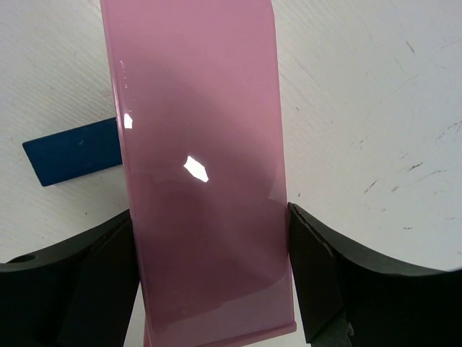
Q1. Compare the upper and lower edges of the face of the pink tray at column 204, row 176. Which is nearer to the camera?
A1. upper

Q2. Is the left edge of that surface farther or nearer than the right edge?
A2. nearer

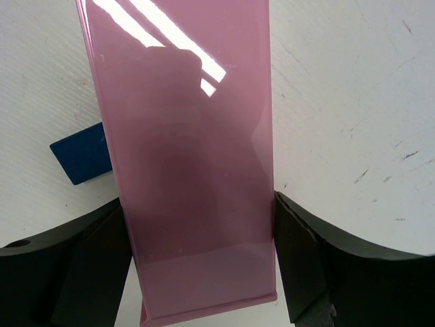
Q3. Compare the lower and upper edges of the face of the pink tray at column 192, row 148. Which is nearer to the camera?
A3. upper

